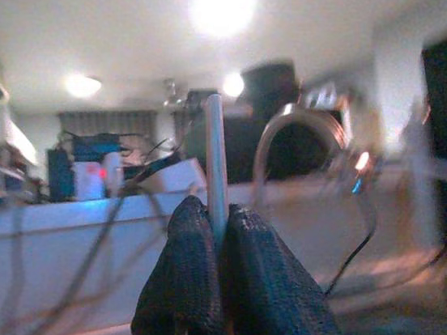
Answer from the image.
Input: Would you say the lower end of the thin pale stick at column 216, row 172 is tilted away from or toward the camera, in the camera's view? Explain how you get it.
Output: Ends: lower column 220, row 249; upper column 212, row 94
Axis, upper to lower (right, down, forward): [0.06, 0.82, -0.57]
Result: Toward the camera.
